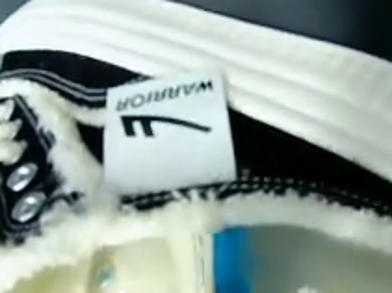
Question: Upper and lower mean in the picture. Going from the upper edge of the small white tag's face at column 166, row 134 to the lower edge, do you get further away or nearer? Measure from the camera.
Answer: nearer

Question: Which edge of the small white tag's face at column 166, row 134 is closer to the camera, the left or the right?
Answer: right

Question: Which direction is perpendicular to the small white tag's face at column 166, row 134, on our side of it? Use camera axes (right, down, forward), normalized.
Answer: [-0.25, -0.37, -0.90]

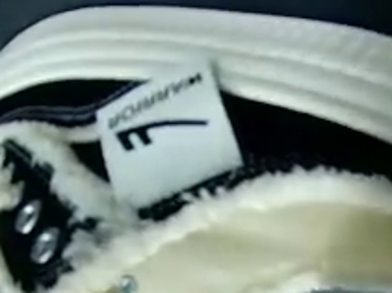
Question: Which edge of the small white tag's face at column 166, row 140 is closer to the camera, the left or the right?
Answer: right

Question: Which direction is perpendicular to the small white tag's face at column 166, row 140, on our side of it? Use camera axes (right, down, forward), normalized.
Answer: [-0.33, -0.32, -0.89]

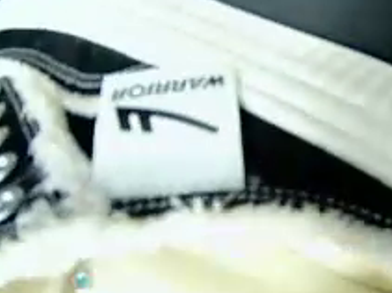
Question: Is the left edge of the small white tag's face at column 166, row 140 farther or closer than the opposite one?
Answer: farther

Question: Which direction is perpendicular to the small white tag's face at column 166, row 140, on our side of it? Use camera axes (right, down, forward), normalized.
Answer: [-0.16, -0.40, -0.90]

